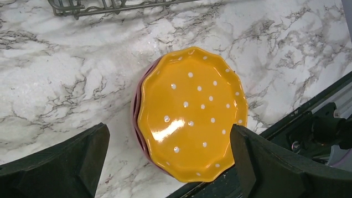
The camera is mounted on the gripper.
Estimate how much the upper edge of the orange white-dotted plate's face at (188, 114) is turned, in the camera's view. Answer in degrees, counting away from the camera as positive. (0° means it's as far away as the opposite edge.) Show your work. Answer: Normal (right, down, forward): (0.52, -0.09, -0.85)
Result: 2
